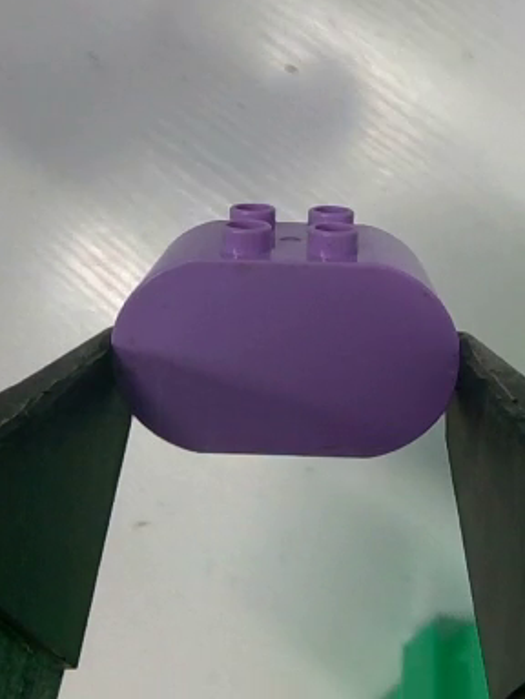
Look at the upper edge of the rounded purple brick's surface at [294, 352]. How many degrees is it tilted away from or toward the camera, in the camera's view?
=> Toward by 22°
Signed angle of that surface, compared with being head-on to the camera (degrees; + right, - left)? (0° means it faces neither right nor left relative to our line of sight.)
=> -3
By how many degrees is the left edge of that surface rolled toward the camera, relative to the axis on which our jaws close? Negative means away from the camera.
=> 0
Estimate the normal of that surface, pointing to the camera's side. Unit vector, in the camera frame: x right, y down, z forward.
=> [-0.08, 0.36, -0.93]
